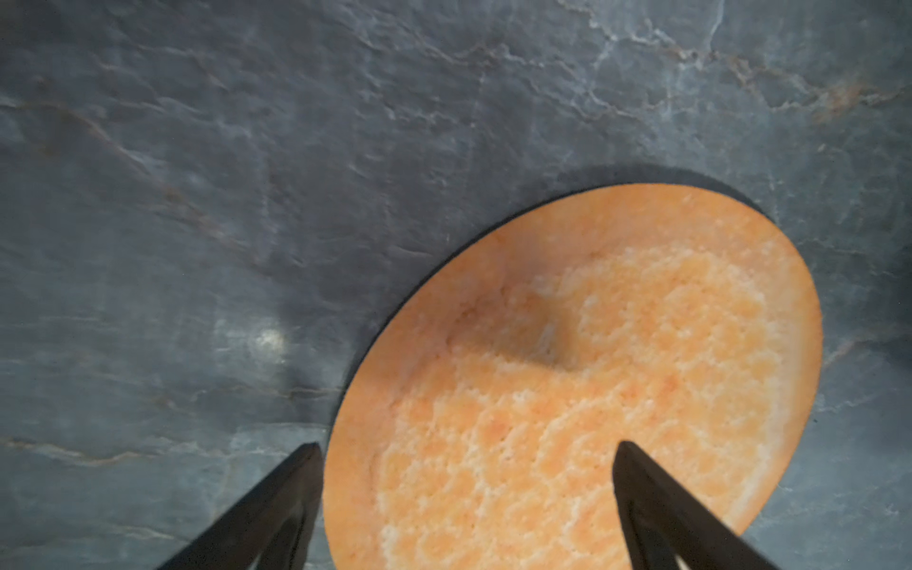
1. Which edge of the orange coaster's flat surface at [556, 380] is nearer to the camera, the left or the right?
The left edge
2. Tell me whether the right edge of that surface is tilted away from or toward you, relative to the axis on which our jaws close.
Away from me
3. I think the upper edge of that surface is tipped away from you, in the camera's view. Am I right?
No
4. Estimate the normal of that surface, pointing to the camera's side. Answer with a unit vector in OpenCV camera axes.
(0.18, 0.29, -0.94)
